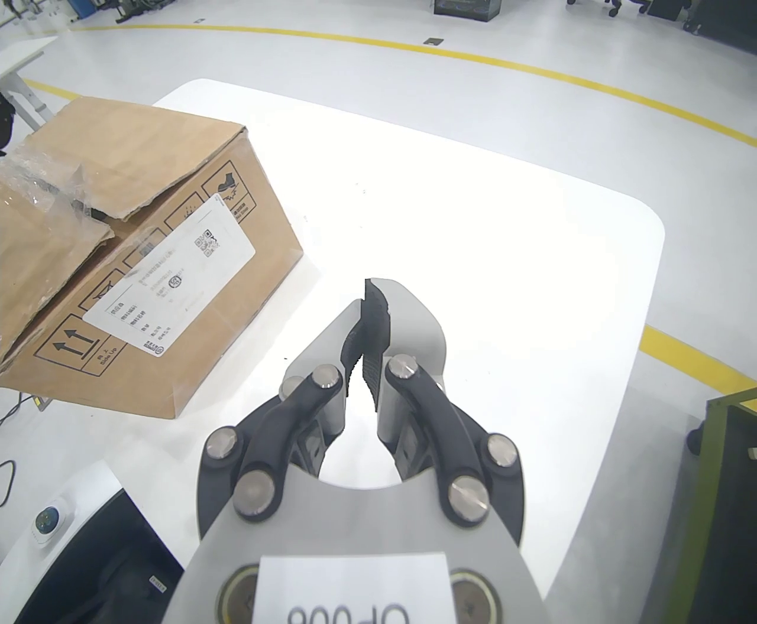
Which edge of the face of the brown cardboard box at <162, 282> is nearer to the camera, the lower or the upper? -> the upper edge
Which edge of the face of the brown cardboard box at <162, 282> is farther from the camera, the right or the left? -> the right edge
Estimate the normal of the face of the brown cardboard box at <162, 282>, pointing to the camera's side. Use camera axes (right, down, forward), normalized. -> [0.86, 0.42, -0.30]
